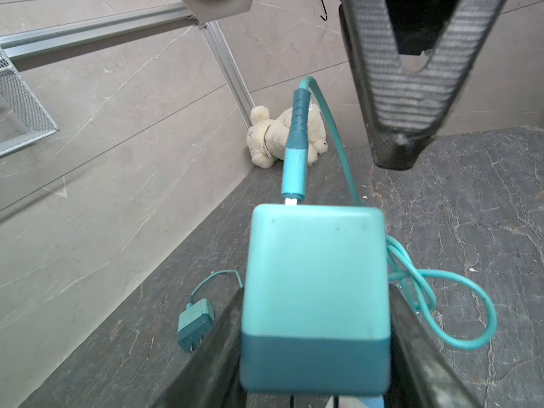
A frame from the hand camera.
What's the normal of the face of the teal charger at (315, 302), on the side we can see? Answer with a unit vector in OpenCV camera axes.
x=-0.20, y=-0.08, z=-0.98
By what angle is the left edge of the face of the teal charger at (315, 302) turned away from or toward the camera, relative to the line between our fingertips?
3 deg away from the camera
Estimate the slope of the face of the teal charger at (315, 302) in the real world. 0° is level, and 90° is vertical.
53 deg
